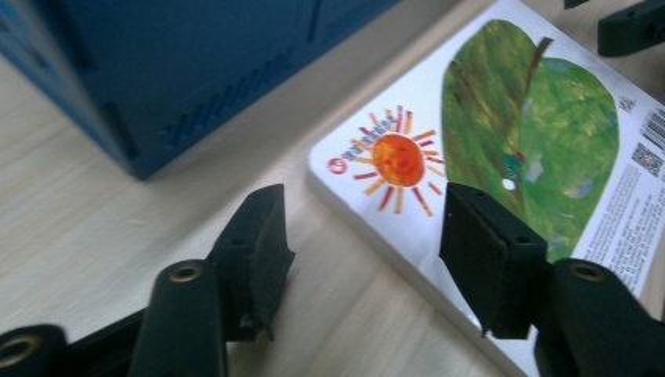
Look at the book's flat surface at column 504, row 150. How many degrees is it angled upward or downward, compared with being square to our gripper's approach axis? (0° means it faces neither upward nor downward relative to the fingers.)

upward by 42 degrees

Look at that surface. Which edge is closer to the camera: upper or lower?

the lower edge

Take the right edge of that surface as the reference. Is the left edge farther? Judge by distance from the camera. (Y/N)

N

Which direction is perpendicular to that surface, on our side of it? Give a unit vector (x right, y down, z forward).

(0.20, -0.41, -0.89)

